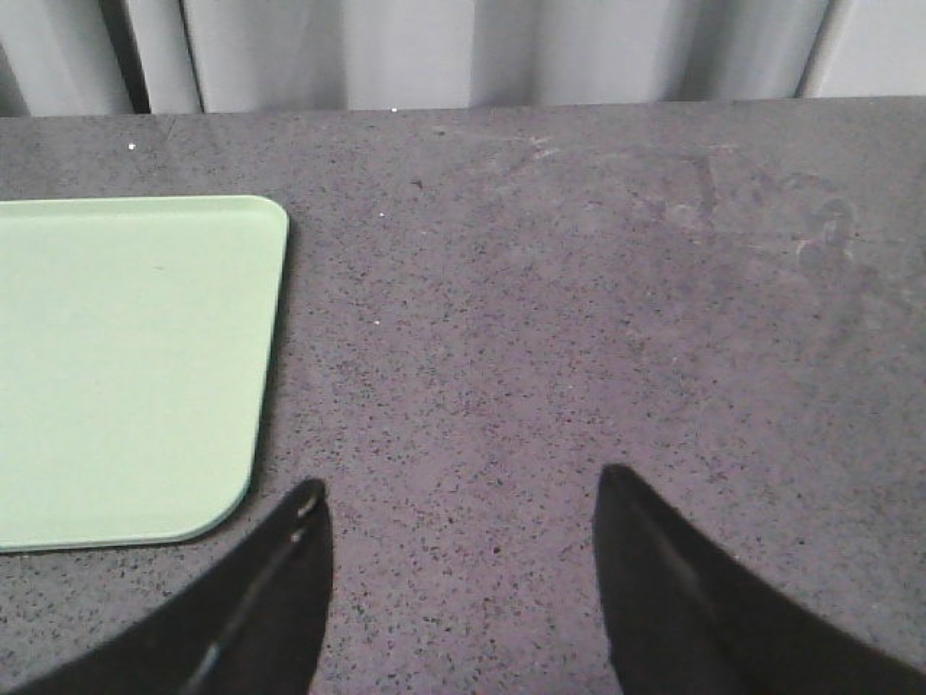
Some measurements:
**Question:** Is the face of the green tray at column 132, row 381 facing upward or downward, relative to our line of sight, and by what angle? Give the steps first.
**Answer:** Normal (right, down, forward): [0.02, -0.67, -0.74]
Result: Upward by 42°

